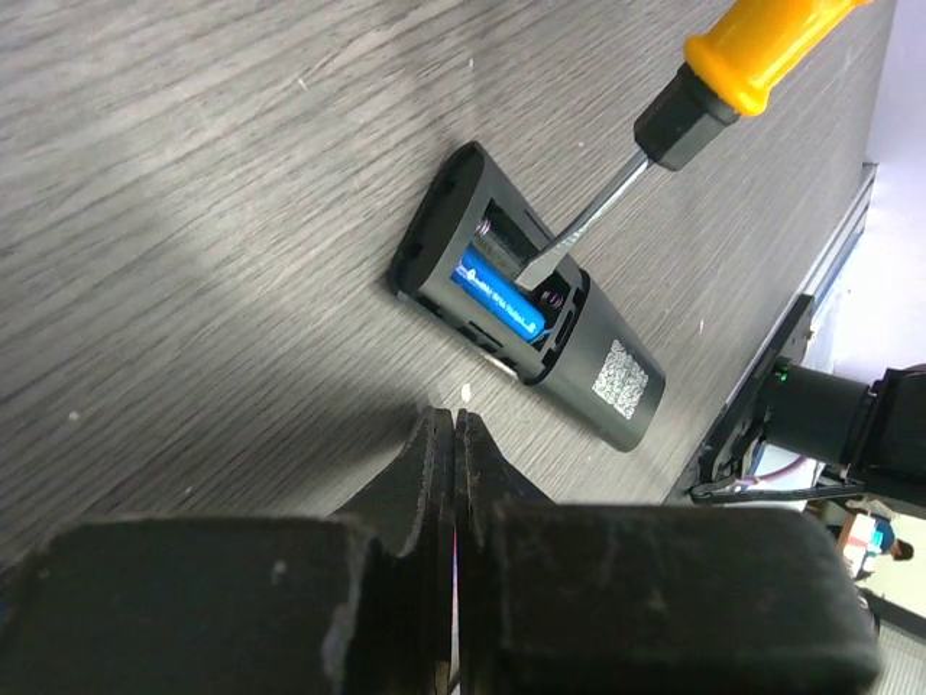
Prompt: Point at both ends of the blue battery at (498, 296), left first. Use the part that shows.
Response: (456, 260) and (540, 332)

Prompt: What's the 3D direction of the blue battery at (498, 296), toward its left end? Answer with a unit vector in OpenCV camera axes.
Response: x=-0.56, y=-0.37, z=-0.75

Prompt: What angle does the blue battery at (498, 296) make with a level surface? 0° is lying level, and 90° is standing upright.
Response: 1 degree

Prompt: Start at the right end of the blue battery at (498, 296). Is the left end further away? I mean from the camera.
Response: No

